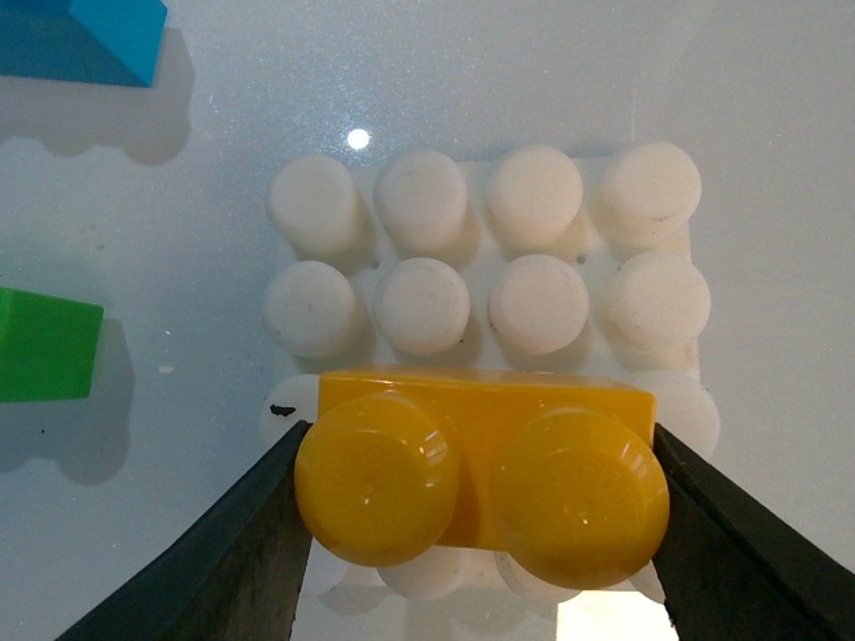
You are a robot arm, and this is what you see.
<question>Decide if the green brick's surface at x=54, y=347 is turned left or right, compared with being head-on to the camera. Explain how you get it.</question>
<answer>Normal (right, down, forward): (1.00, 0.09, -0.01)
Result: Right.</answer>
